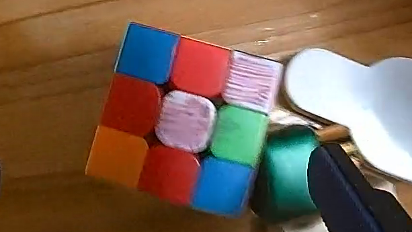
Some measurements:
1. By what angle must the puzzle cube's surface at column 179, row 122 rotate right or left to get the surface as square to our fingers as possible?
Turn it right by 4°.
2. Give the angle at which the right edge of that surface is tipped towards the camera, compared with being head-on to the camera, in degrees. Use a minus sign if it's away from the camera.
-1
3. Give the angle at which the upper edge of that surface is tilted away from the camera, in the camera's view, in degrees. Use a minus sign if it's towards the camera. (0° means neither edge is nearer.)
-2
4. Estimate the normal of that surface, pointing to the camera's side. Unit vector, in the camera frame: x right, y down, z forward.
[0.09, 0.02, -1.00]
